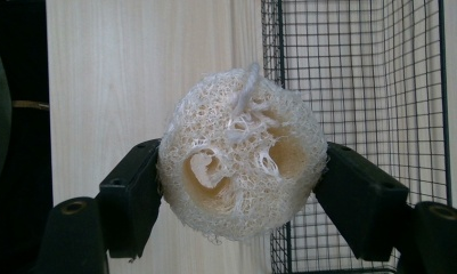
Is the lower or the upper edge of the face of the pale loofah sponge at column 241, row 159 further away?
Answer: the lower edge
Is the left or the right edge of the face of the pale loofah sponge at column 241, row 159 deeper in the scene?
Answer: the right edge
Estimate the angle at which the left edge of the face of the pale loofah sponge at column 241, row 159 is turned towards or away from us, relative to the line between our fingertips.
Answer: 3 deg towards us
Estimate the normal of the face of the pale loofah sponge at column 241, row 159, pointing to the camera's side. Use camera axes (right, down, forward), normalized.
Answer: x=0.11, y=0.14, z=-0.98
